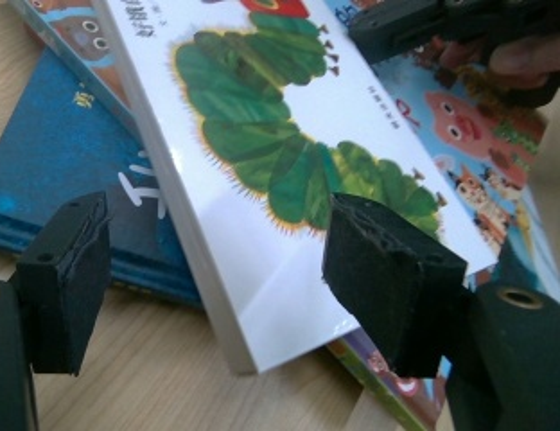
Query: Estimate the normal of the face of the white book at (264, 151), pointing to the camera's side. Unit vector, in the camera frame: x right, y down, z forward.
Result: x=0.53, y=-0.41, z=-0.74
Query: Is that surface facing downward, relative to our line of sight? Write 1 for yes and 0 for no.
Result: 0
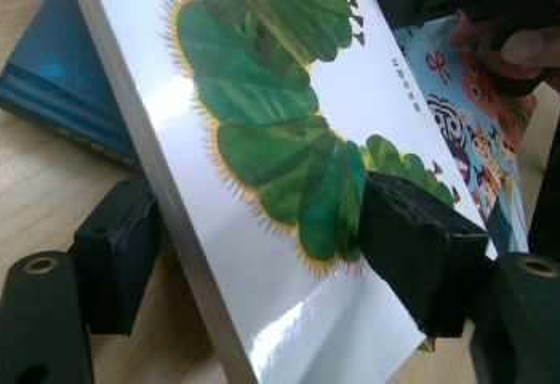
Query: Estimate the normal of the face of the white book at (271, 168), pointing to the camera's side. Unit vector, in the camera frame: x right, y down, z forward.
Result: x=0.60, y=-0.23, z=-0.76
